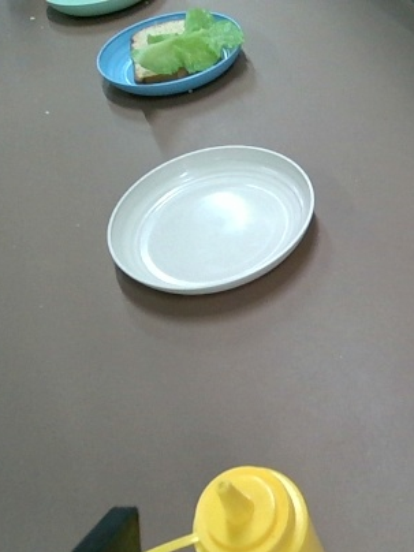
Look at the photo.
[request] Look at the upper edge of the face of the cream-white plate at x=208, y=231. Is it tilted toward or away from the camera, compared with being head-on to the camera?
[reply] Away.
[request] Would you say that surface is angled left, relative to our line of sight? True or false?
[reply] True.
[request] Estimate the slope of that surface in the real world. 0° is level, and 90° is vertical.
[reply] 1 deg.
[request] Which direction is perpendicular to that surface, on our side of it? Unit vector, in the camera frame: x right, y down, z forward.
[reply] [-0.28, -0.64, -0.71]
